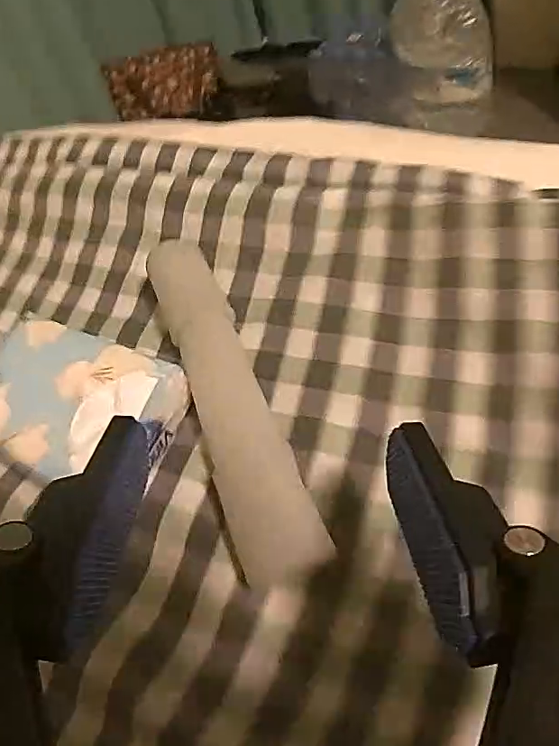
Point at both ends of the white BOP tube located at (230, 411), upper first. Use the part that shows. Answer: (173, 239) and (293, 580)
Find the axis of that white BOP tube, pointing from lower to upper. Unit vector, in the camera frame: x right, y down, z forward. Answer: [-0.33, -0.78, 0.53]
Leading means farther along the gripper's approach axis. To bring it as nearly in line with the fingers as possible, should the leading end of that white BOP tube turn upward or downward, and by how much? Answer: turn it 32 deg down
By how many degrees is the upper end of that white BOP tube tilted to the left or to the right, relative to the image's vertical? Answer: 20 deg left
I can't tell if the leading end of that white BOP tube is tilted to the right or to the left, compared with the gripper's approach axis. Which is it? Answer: left
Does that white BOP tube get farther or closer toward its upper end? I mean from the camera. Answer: farther
